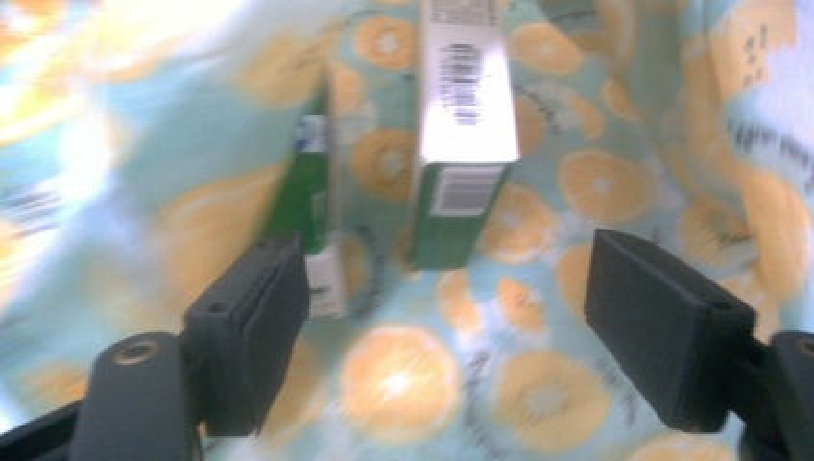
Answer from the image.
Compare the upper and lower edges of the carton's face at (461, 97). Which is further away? The upper edge
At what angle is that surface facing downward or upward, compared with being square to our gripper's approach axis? 41° upward
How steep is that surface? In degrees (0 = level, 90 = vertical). 2°
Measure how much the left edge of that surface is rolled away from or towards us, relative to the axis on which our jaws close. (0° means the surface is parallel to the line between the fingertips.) 3° towards us
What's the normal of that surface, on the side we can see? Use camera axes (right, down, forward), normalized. [0.06, -0.40, -0.91]
